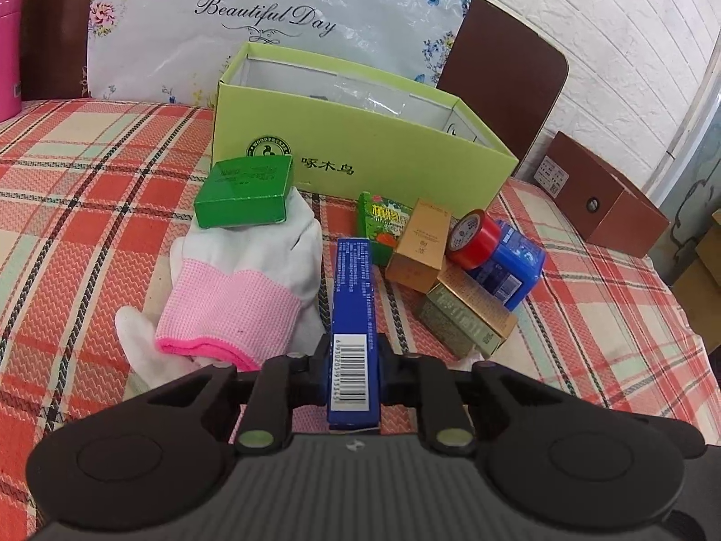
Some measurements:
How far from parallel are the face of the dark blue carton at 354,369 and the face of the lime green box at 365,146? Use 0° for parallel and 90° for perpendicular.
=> 74°.
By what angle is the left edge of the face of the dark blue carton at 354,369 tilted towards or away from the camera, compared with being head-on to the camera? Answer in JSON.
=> {"direction": "away", "degrees": 3}
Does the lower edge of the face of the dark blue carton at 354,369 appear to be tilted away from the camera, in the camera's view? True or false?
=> False.
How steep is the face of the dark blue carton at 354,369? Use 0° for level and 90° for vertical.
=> 24°.
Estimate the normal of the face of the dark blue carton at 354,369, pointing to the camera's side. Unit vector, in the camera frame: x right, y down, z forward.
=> [-0.04, -0.82, -0.58]
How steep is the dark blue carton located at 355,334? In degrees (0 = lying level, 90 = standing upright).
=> 11°.
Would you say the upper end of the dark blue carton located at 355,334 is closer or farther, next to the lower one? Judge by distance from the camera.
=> Farther.
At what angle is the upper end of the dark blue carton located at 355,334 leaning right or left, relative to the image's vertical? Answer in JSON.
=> {"direction": "none", "degrees": 0}
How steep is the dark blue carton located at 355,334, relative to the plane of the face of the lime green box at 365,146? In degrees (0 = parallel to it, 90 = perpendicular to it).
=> 73°.
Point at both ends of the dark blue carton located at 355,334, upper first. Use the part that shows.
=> 354,238 and 355,430
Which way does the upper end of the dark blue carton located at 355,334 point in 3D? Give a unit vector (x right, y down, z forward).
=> [-0.02, -0.59, 0.80]
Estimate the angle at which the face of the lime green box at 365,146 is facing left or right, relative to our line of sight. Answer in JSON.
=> {"direction": "right", "degrees": 11}
